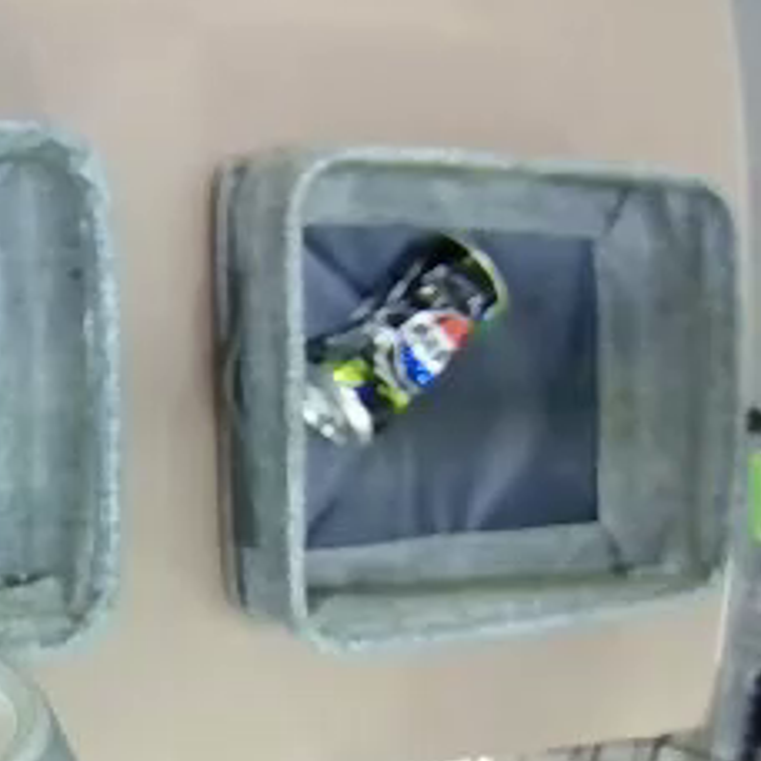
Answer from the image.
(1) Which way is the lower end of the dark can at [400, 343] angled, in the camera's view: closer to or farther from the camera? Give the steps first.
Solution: Ends: lower [313, 430]; upper [486, 256]
Axis, upper to lower (right, down, forward): x=-0.67, y=0.64, z=-0.37
Result: Closer.
